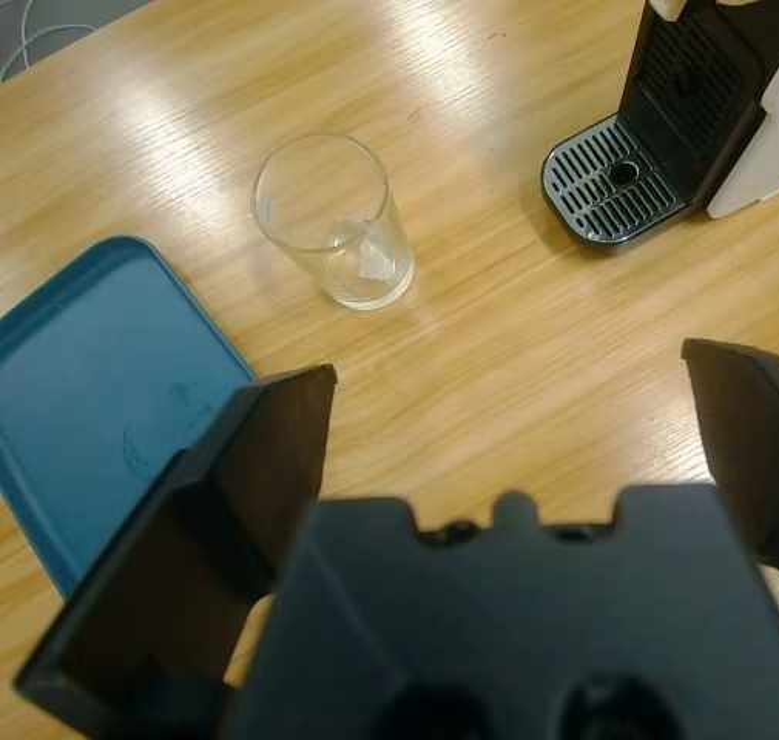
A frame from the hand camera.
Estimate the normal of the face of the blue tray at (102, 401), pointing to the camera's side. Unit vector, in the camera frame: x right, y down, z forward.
(-0.25, -0.25, -0.93)

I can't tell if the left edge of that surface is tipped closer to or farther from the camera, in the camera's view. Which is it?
farther

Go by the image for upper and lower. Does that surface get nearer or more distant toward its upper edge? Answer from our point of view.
more distant

